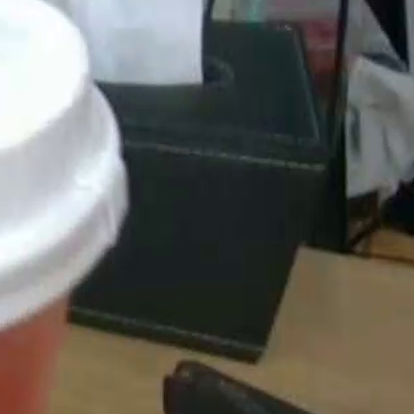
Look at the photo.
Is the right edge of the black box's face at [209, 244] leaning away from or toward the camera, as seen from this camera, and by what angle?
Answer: away from the camera by 3 degrees
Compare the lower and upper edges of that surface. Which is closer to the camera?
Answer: the upper edge
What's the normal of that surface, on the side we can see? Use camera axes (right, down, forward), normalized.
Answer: [0.05, 0.50, -0.87]
